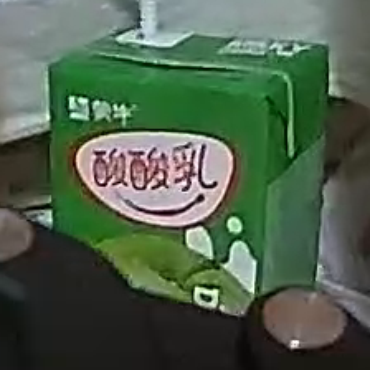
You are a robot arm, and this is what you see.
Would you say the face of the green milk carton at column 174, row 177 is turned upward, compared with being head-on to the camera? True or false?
False
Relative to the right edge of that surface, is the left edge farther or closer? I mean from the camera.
Farther
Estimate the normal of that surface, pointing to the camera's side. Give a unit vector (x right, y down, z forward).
(-0.46, 0.38, -0.80)
